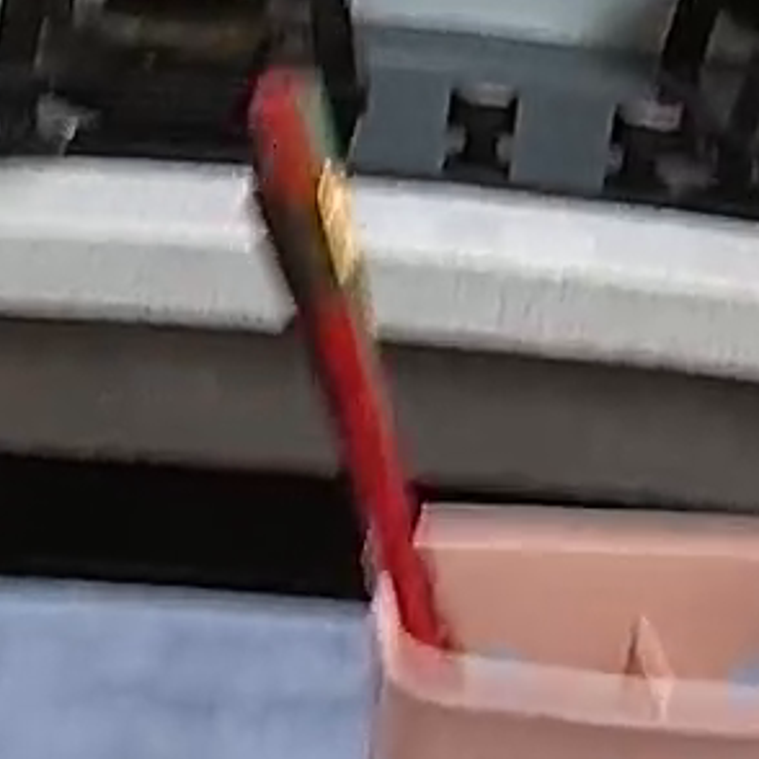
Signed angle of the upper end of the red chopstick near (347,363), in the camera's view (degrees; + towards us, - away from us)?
9

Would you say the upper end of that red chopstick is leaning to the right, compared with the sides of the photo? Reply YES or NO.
NO

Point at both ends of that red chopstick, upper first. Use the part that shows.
(263,73) and (424,655)

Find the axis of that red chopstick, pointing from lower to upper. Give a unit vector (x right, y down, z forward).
x=-0.25, y=-0.95, z=-0.17

